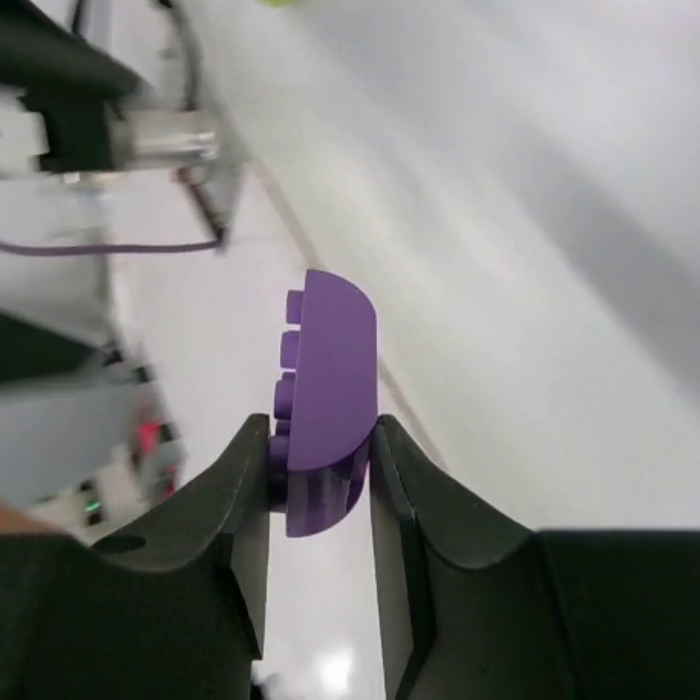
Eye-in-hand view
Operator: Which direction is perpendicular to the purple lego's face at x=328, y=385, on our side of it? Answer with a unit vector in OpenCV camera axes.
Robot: x=0.15, y=-0.63, z=-0.76
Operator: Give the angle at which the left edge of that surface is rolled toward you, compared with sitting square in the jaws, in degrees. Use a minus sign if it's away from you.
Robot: 7
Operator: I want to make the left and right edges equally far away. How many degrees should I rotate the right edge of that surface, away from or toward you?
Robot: turn it toward me by 8°
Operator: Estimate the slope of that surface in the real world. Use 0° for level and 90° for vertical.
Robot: 80°
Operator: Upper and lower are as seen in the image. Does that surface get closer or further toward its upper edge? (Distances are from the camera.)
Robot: further
